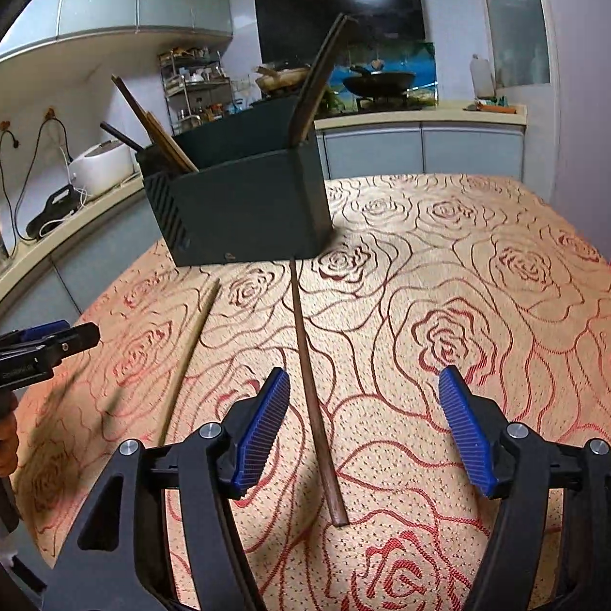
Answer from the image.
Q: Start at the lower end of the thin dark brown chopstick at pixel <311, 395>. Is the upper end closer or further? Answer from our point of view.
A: Further
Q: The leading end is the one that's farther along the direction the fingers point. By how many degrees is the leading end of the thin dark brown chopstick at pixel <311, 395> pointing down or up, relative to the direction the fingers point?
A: 21° up
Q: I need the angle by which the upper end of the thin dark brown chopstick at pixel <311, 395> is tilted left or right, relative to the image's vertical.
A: 11° left
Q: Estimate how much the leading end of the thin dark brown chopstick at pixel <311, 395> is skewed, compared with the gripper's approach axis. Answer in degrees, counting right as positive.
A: -16
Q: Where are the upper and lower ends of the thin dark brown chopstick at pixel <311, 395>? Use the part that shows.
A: <291, 259> and <341, 526>
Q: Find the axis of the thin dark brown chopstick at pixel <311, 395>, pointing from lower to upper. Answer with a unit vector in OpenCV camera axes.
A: [-0.10, -0.58, 0.81]
